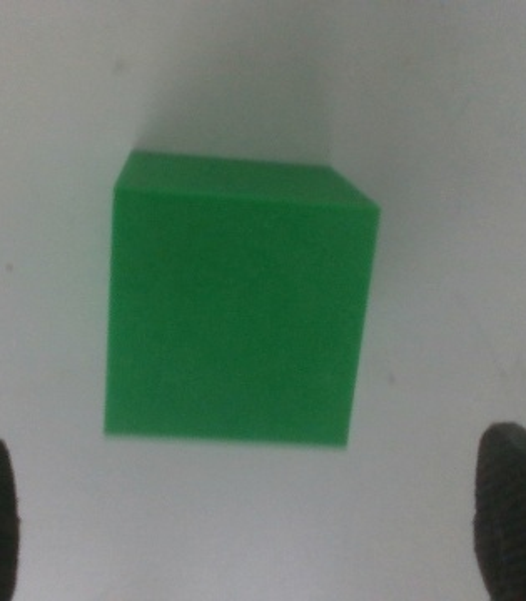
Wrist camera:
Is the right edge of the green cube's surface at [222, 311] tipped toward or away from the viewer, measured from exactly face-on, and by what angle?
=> 5° away
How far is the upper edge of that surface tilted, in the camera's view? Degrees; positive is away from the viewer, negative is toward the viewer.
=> -19
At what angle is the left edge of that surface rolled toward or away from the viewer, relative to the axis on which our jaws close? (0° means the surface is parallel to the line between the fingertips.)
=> 4° toward
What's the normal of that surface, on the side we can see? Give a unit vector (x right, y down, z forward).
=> x=0.13, y=0.31, z=-0.94
